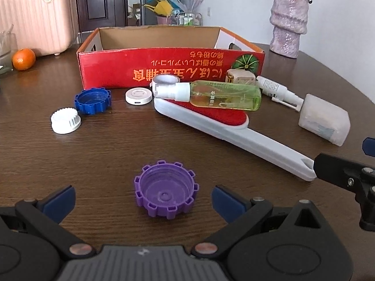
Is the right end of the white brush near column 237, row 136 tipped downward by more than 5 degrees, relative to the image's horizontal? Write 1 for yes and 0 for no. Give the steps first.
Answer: Ends: right column 318, row 172; left column 152, row 103
Result: 1
